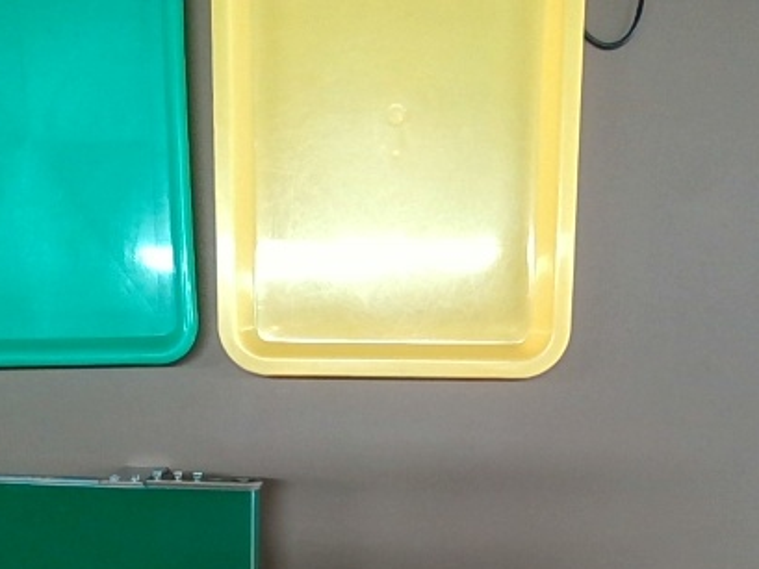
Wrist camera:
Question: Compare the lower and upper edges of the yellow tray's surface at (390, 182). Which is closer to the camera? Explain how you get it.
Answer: Normal (right, down, forward): x=0.00, y=-0.07, z=-1.00
Result: Lower

